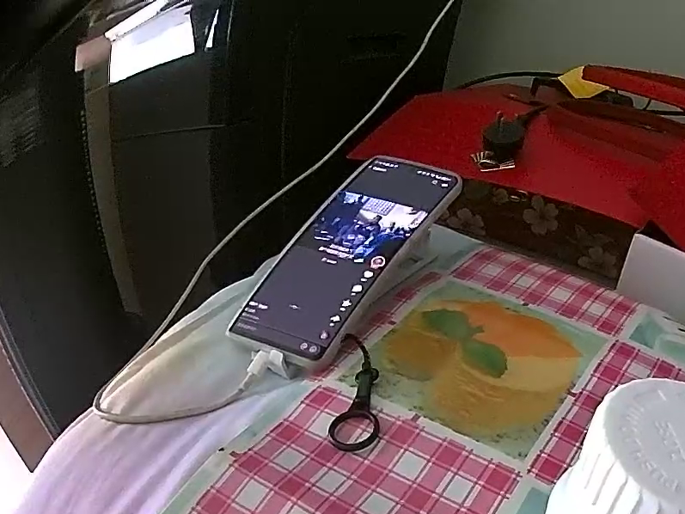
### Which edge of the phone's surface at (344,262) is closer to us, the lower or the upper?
The lower edge.

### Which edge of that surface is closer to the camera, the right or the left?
The right edge.

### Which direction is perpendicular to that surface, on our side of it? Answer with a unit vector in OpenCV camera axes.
[-0.22, -0.65, -0.73]

